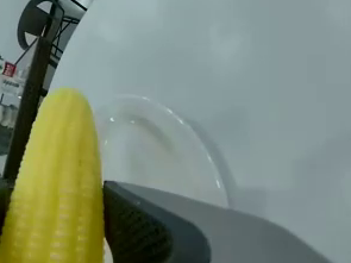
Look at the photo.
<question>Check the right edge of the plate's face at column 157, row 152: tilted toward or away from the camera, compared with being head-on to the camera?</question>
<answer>toward</answer>
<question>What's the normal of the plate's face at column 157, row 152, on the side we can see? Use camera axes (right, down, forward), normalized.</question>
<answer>(-0.46, -0.15, -0.88)</answer>
